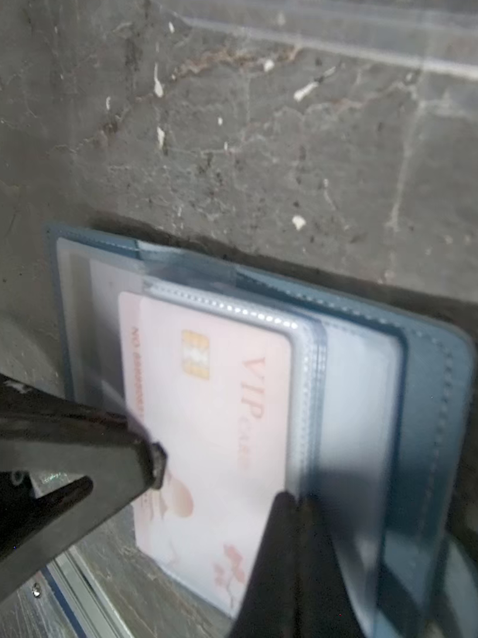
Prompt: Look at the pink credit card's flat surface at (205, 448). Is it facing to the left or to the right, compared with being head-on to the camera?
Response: Left.

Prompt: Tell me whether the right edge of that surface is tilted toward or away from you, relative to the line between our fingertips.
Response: Toward.

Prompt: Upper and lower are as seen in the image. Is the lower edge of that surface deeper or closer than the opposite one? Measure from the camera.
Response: Deeper.

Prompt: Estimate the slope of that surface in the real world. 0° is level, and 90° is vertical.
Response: 6 degrees.

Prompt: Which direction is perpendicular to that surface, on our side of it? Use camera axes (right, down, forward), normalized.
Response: [-0.64, 0.26, -0.73]

